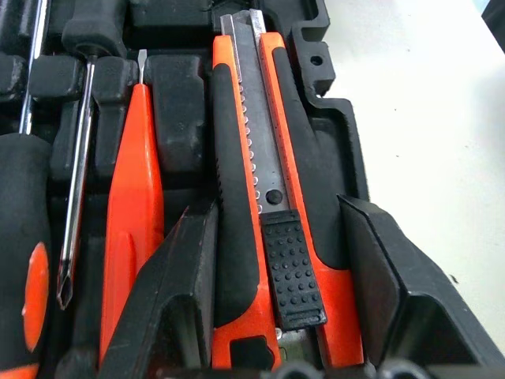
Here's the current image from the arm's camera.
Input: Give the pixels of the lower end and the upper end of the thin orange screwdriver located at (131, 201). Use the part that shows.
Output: (112, 361) and (150, 51)
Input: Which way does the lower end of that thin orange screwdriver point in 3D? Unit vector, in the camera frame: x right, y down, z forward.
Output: (0.06, 0.89, -0.44)
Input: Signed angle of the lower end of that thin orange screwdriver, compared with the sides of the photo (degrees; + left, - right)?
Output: 7
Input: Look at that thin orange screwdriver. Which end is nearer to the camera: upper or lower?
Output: lower
